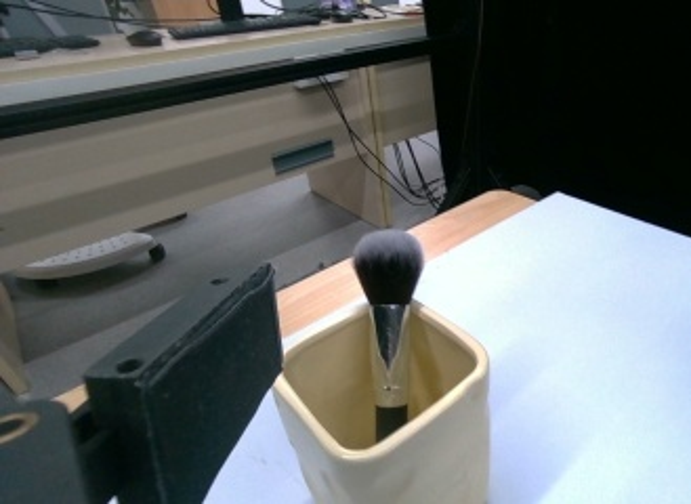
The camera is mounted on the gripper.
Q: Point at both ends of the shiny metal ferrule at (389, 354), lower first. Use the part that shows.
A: (390, 405) and (388, 304)
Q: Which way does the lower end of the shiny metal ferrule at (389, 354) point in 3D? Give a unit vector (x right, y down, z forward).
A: (0.03, 0.99, 0.12)
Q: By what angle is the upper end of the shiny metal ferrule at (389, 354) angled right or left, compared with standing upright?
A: Right by 9 degrees.
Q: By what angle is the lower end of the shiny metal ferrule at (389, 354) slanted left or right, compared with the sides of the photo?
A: Right by 1 degree.
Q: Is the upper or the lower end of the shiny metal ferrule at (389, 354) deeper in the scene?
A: Lower.
